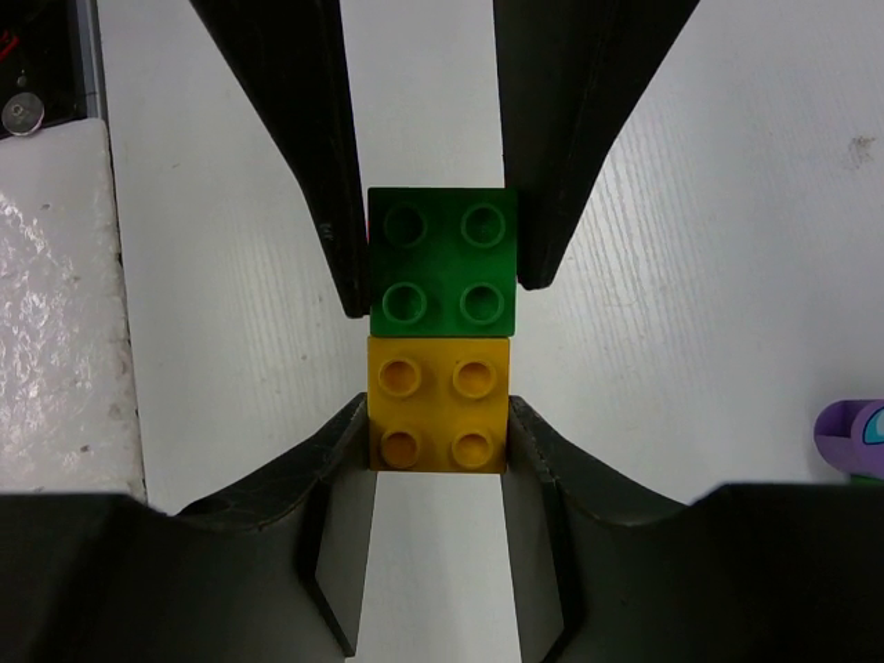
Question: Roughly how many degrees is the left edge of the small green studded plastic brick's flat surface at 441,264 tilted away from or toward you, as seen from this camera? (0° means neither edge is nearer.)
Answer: 0 degrees

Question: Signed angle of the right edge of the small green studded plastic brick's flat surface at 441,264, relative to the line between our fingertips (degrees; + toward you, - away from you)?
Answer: -1

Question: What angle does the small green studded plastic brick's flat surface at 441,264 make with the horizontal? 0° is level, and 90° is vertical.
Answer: 17 degrees

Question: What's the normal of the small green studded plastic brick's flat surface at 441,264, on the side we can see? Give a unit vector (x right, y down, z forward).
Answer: [0.01, 0.14, -0.99]

